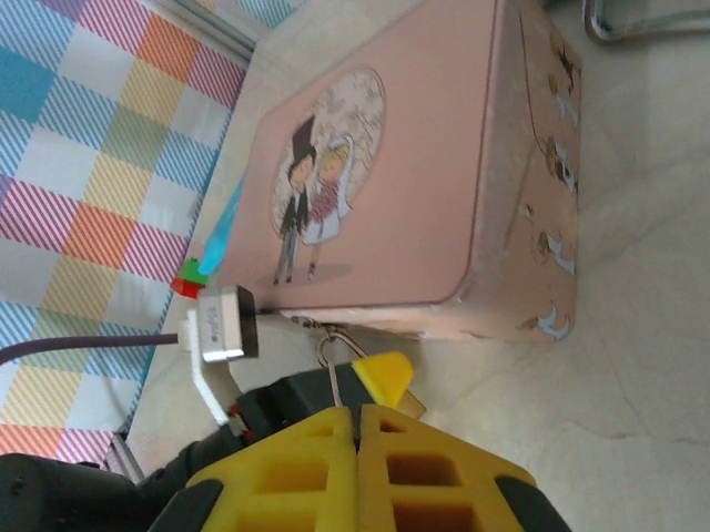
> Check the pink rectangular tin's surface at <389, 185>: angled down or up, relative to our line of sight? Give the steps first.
Normal (right, down, forward): [-0.75, -0.29, -0.59]
Result: up
